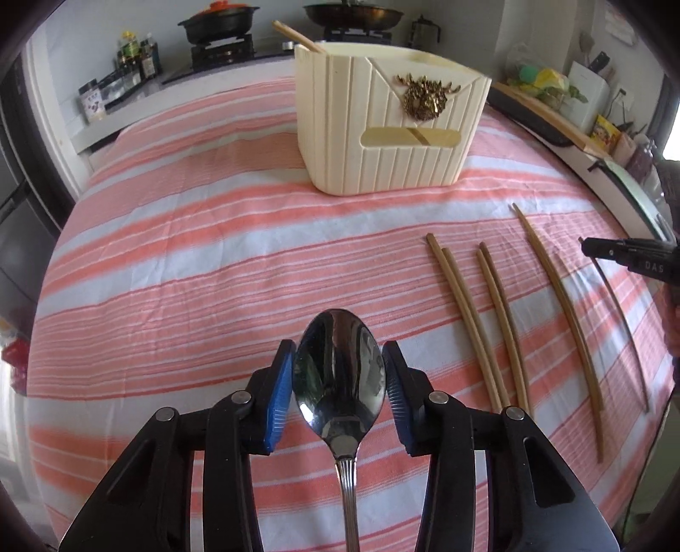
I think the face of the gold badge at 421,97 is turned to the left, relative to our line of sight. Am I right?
No.
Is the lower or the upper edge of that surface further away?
The lower edge.
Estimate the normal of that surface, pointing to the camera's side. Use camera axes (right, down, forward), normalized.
(0.24, 0.79, -0.56)
